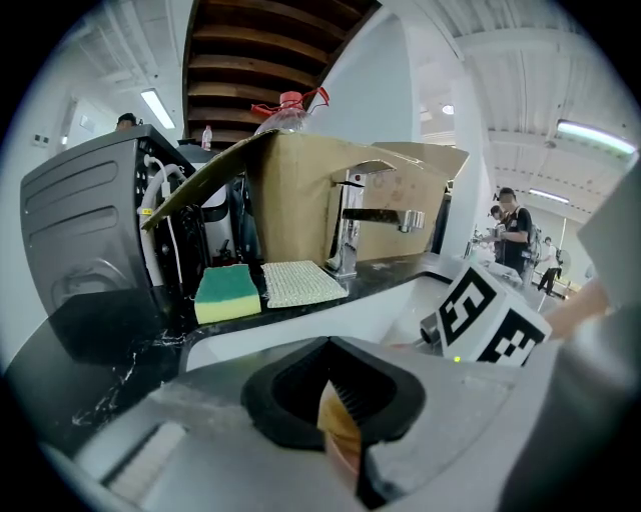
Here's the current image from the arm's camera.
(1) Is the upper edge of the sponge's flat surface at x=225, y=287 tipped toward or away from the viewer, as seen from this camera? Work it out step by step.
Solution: Normal (right, down, forward): [0.09, -0.95, -0.30]
Result: Away from the viewer
